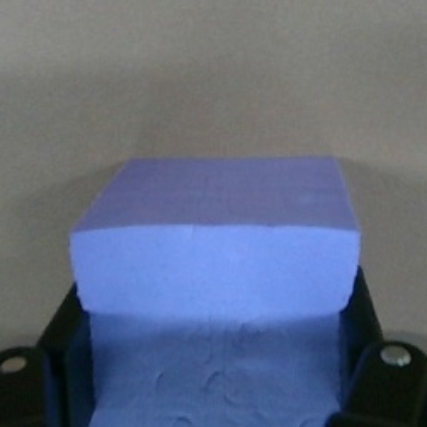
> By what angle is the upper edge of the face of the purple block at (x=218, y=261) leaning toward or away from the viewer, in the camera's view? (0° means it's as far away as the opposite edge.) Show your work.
Normal (right, down, forward): [-0.06, 0.33, -0.94]
Result: toward the viewer by 23 deg
